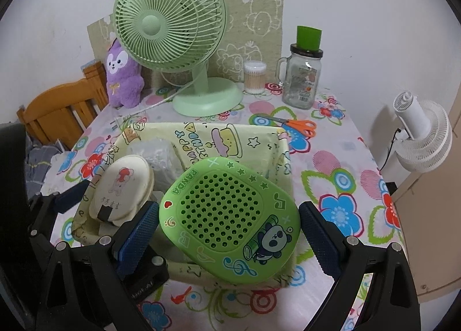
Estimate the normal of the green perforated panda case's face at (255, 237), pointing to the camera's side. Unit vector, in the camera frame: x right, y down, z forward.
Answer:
[0.00, -0.51, -0.86]
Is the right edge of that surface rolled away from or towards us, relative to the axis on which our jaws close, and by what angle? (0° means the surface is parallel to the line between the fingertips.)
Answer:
Towards by 1°
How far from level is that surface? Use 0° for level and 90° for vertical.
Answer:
8°
